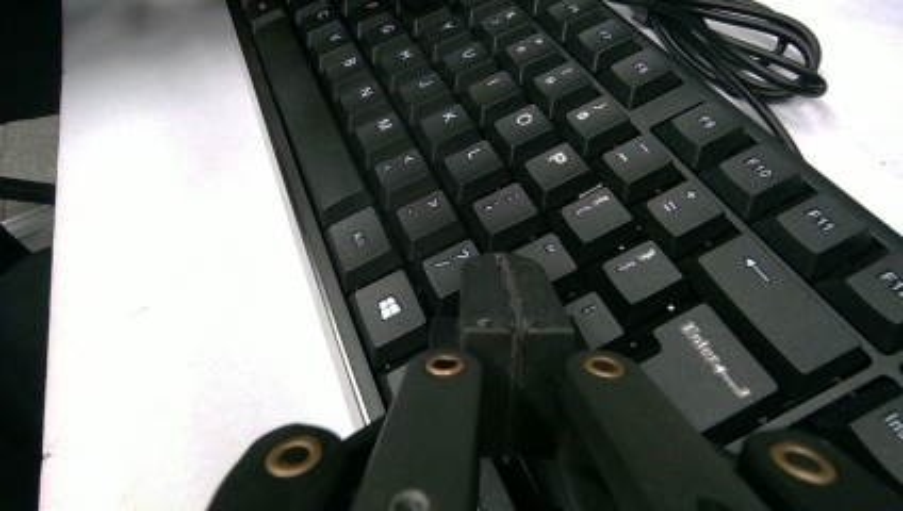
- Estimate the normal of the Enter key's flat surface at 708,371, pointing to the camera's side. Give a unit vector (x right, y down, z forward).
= (-0.19, -0.49, -0.85)
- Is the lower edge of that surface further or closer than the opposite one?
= closer
